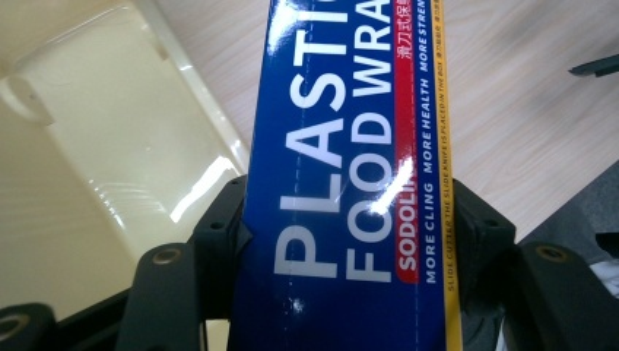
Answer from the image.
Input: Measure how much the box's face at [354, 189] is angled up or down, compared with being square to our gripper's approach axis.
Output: 33 degrees up.
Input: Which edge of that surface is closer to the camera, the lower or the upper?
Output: The lower edge.
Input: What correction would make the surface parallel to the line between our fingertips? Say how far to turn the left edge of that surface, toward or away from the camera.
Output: Turn it 1 degree toward the camera.
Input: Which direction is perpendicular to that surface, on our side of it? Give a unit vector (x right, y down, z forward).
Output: (-0.02, -0.27, -0.96)
